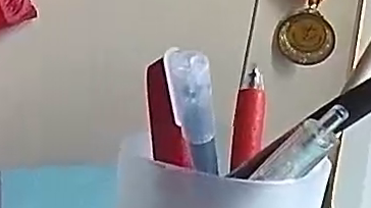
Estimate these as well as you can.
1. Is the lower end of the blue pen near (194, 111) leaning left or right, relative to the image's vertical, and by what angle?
Right by 13°.
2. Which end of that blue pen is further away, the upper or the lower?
The lower end.
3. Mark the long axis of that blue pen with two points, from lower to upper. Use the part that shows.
(209, 176) and (180, 46)
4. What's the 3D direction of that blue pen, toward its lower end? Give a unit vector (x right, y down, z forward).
(0.15, 0.63, 0.76)
